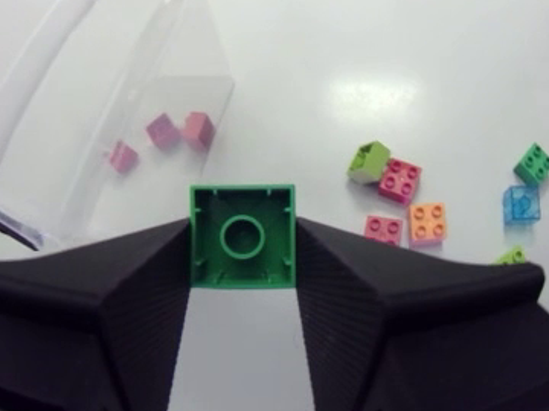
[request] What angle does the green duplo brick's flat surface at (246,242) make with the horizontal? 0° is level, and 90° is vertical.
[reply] 27 degrees
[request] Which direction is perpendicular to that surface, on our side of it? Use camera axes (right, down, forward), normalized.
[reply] [0.08, 0.01, -1.00]
